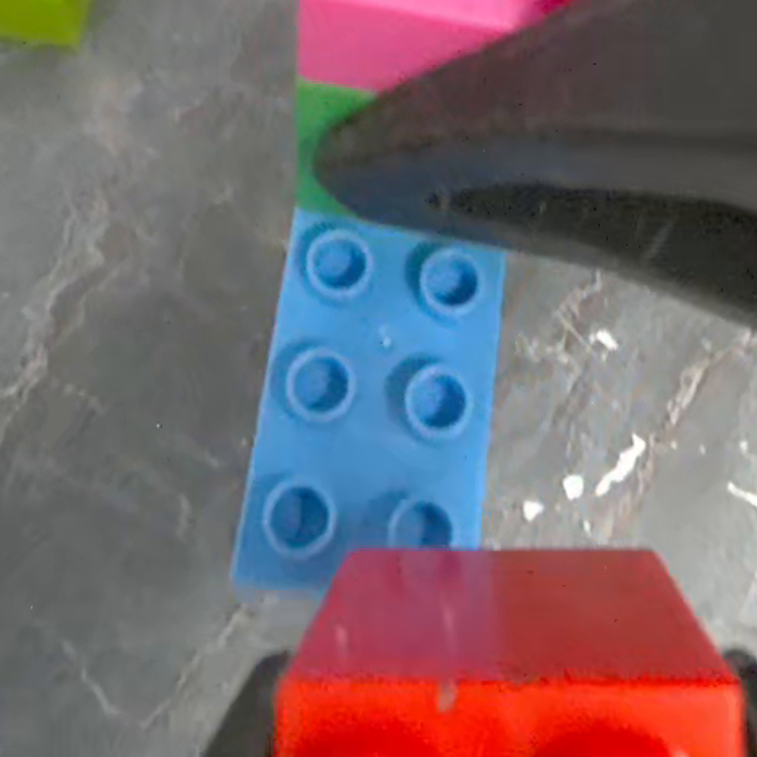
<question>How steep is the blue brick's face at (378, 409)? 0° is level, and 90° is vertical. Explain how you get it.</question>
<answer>Normal (right, down, forward): x=0.02, y=-0.17, z=-0.98
Up: x=0.06, y=-0.23, z=-0.97
Result: 4°</answer>
